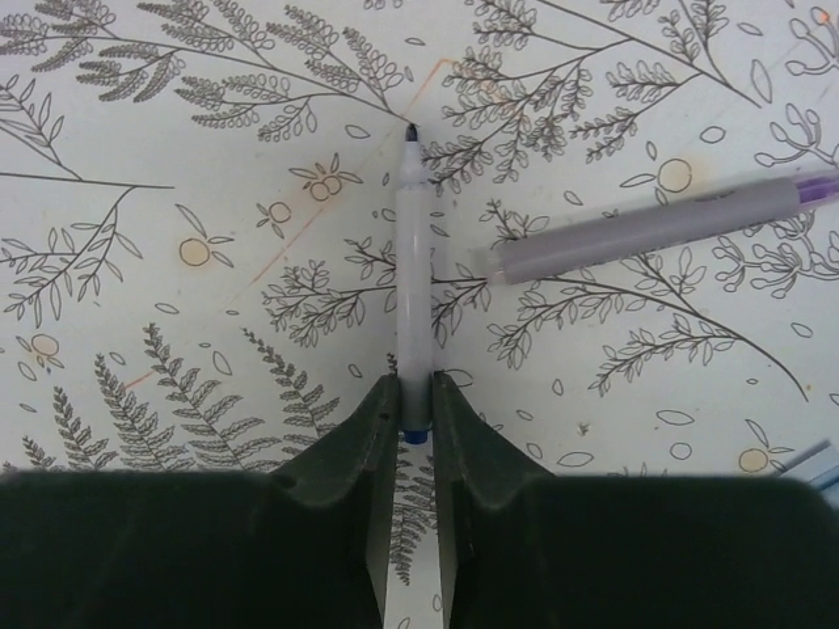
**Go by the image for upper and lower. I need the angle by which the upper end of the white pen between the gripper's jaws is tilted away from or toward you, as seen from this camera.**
toward by 5 degrees

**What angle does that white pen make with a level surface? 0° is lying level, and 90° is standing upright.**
4 degrees

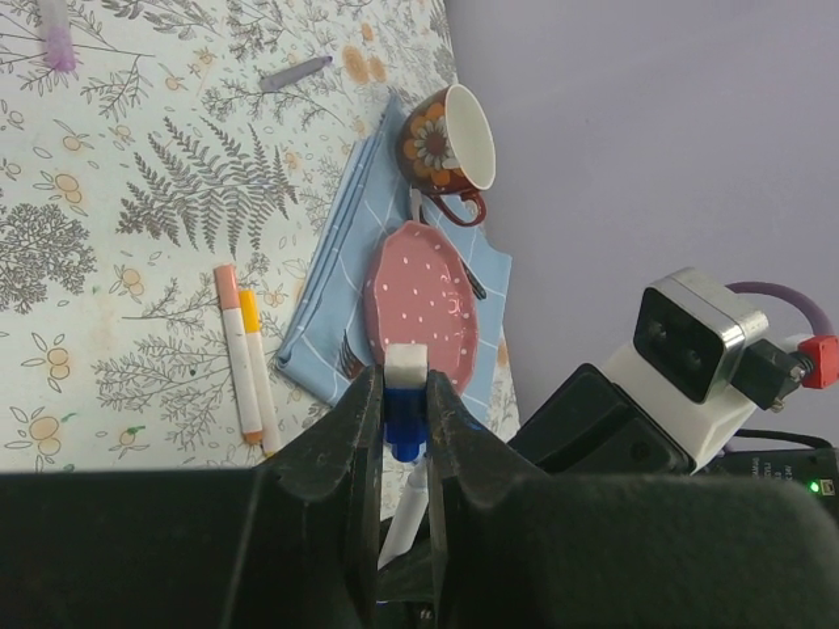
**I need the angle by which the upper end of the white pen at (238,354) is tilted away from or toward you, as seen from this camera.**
toward by 3 degrees

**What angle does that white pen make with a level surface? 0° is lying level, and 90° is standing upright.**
2 degrees

